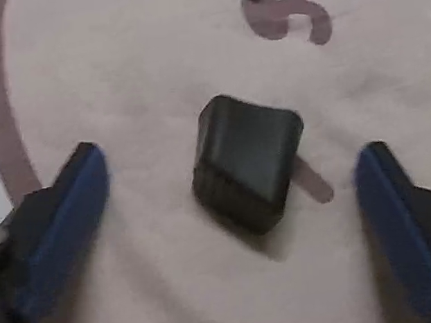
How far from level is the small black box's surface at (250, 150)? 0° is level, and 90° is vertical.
2 degrees

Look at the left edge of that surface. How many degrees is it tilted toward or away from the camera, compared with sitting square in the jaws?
Toward the camera by 2 degrees

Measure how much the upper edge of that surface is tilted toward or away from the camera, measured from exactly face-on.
Away from the camera by 24 degrees

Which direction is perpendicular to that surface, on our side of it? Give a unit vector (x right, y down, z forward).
(0.02, -0.37, -0.93)

